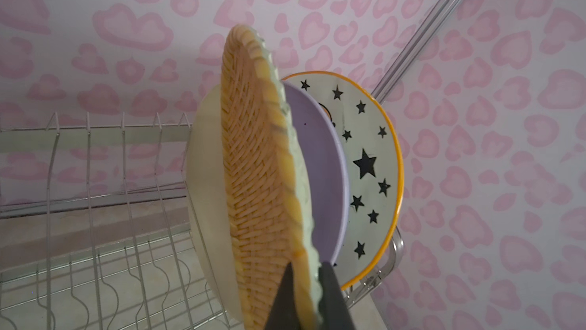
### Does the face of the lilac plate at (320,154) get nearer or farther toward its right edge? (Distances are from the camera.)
nearer

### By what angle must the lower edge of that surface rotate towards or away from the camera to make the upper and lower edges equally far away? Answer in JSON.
{"turn": "away", "degrees": 6}

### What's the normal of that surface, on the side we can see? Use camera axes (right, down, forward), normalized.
(-0.53, -0.07, -0.85)

